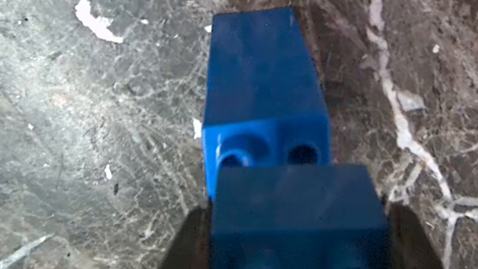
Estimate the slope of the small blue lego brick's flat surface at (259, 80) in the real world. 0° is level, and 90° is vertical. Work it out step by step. Normal (right, down, forward): x=-0.08, y=-0.85, z=-0.53
Up: x=0.03, y=0.53, z=-0.84
Result: 89 degrees
